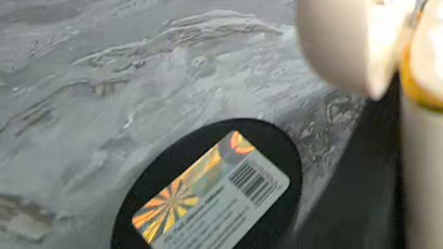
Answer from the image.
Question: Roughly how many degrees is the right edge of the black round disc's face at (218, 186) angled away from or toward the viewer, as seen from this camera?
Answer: 7 degrees toward

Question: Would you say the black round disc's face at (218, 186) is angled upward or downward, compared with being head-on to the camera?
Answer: Up

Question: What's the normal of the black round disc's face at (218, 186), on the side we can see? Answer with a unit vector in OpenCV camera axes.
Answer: x=-0.09, y=-0.66, z=-0.75

